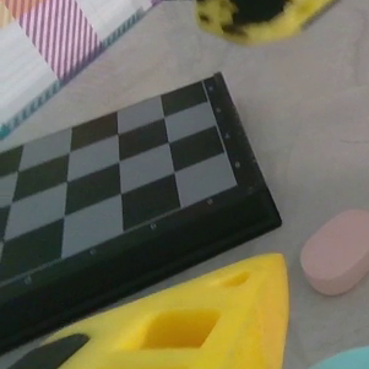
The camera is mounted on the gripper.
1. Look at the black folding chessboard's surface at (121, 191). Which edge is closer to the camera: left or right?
the right edge
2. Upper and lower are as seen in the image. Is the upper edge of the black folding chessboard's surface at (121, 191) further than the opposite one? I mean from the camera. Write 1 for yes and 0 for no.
1
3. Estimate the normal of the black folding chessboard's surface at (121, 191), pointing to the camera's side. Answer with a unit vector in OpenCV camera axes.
(-0.38, -0.68, -0.63)
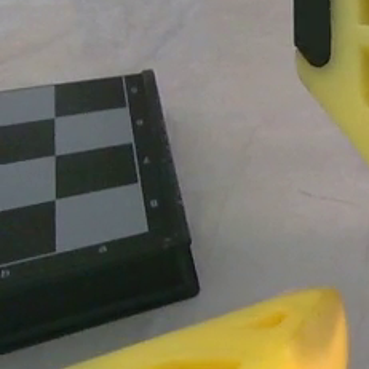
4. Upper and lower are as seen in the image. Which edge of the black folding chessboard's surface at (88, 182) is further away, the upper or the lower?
the upper edge
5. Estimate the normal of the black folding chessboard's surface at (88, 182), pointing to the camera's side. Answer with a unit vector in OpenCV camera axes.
(-0.13, -0.75, -0.65)
